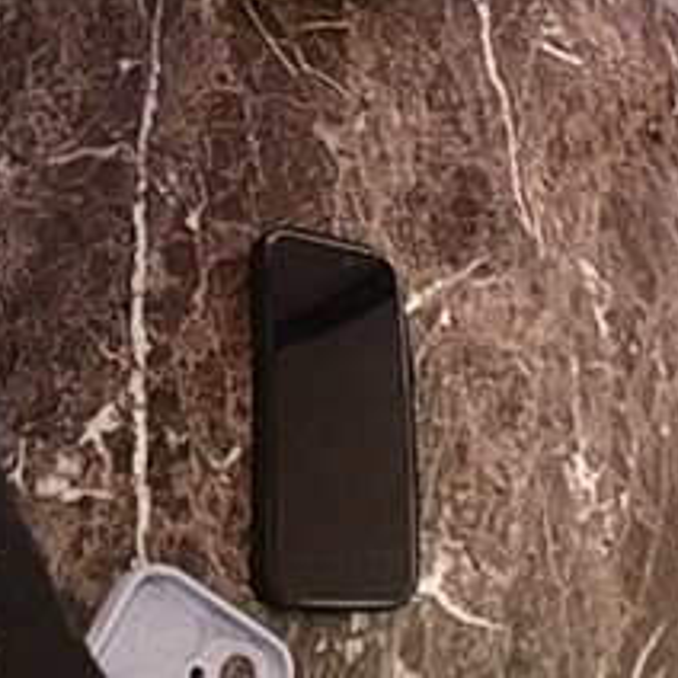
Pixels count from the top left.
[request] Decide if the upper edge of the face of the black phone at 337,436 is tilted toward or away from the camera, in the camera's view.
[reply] Away from the camera.
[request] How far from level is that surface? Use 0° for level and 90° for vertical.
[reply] 3 degrees.
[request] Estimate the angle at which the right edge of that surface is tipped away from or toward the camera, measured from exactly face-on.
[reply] 40 degrees away from the camera.
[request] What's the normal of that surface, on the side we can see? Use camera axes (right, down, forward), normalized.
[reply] (0.61, -0.31, -0.73)
